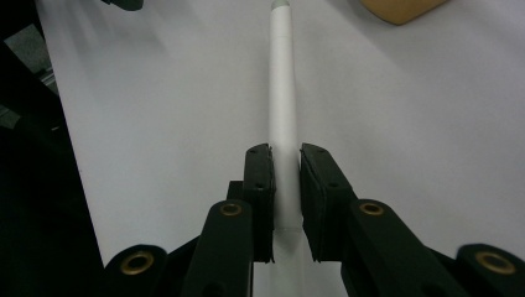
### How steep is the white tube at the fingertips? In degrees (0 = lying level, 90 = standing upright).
0°

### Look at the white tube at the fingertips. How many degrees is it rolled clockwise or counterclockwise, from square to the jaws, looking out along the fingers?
CCW by 1°

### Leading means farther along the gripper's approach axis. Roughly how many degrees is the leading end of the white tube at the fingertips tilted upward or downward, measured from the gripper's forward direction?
up by 51°

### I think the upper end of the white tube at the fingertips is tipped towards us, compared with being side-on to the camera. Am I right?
no

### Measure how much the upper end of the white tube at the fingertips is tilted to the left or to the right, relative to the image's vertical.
left by 2°

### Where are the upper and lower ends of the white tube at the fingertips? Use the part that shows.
(279, 0) and (291, 296)

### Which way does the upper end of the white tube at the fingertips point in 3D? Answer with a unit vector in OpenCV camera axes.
x=-0.01, y=-0.94, z=0.35

